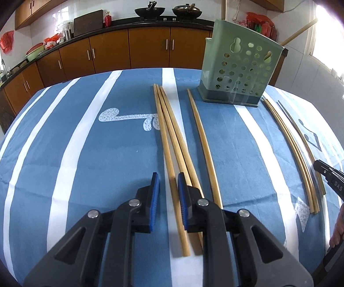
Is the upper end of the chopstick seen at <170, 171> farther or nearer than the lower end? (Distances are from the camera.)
farther

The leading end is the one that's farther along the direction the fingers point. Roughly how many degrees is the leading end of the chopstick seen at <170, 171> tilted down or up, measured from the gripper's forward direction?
up by 38°

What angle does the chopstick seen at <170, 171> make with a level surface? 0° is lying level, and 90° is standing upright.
1°

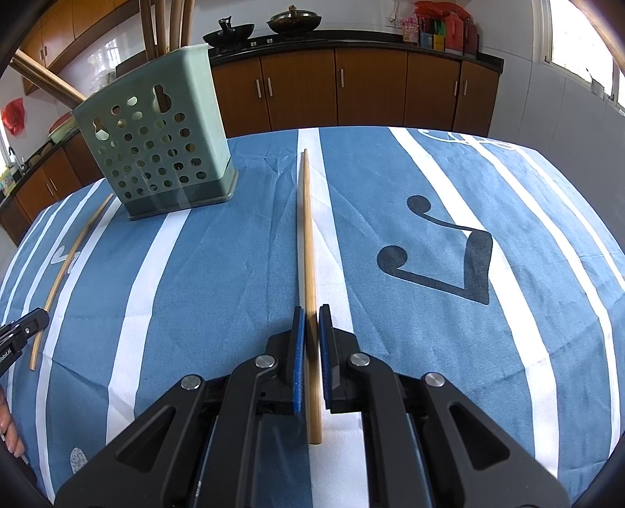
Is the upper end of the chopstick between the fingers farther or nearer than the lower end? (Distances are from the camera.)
farther

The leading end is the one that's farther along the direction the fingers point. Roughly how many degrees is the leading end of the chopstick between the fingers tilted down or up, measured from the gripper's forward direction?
up by 35°

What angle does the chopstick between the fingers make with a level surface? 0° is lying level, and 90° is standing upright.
1°

